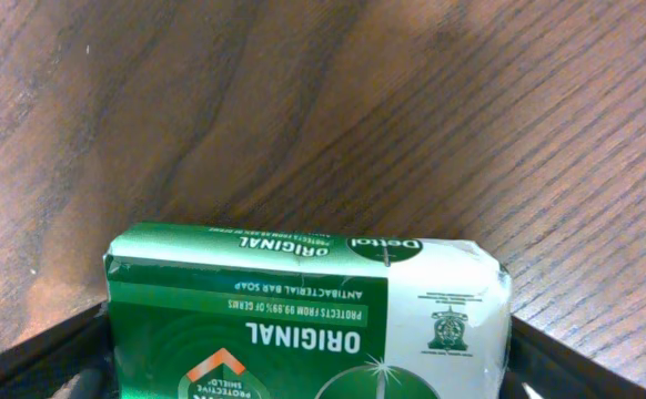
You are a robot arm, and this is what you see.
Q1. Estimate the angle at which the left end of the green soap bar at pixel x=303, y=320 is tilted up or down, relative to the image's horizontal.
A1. down by 1°

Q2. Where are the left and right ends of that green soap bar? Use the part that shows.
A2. x=92, y=321 and x=515, y=317

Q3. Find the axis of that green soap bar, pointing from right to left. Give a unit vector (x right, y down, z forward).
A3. x=-1.00, y=0.04, z=0.03

